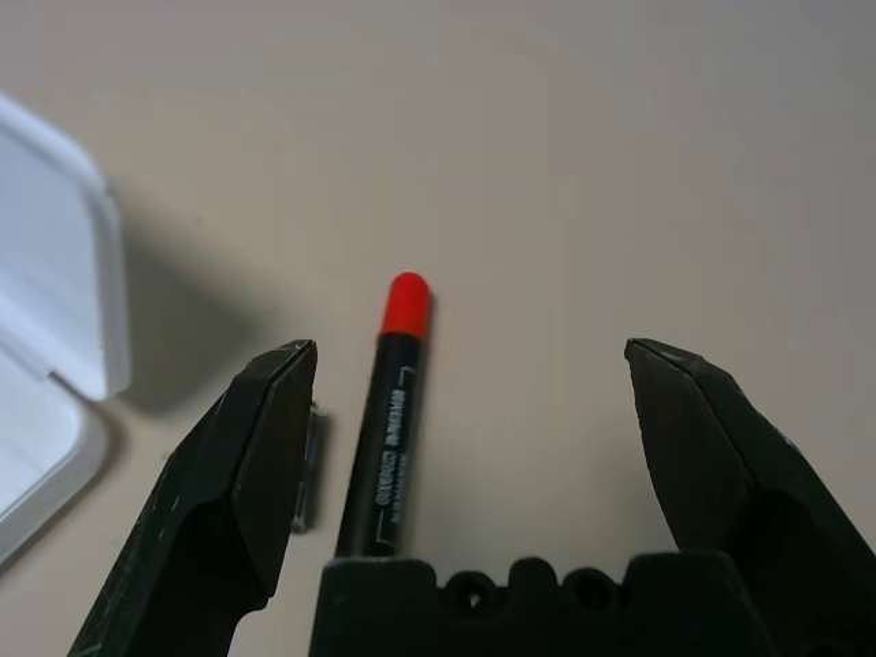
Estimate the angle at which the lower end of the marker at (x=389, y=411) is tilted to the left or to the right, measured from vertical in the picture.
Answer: Left by 10 deg
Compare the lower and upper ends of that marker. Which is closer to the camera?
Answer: Lower
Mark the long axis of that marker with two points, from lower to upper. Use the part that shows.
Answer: (x=364, y=560) and (x=413, y=273)
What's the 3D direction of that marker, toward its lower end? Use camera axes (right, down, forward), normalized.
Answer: x=-0.11, y=0.84, z=-0.53
